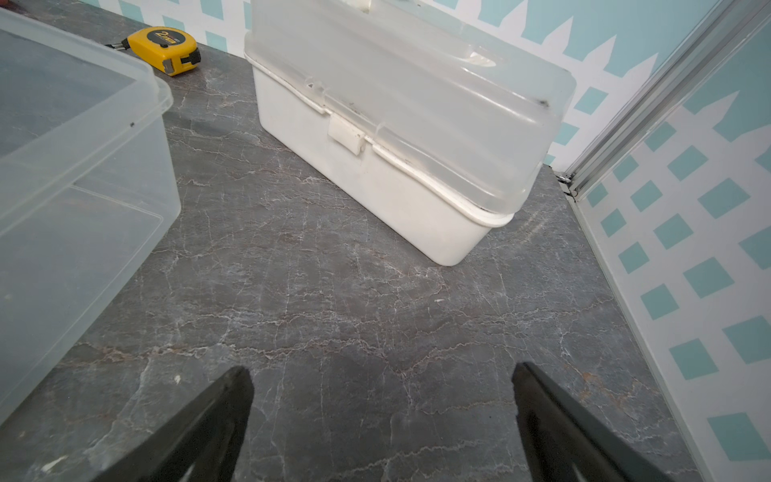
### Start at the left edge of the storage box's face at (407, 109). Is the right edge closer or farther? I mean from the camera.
Closer

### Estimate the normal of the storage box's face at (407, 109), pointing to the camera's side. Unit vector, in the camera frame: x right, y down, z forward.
[-0.48, 0.38, -0.79]

